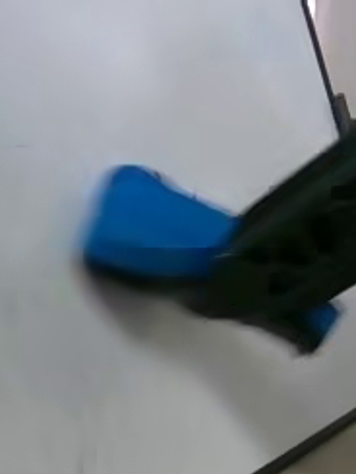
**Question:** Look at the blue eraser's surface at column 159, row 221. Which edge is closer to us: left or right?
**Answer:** left

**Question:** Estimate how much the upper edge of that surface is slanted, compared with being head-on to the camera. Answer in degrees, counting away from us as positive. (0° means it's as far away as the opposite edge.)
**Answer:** 45

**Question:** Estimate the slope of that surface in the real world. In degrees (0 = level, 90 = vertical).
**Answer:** 38 degrees

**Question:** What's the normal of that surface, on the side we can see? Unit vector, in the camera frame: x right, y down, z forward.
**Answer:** (0.16, -0.68, -0.71)

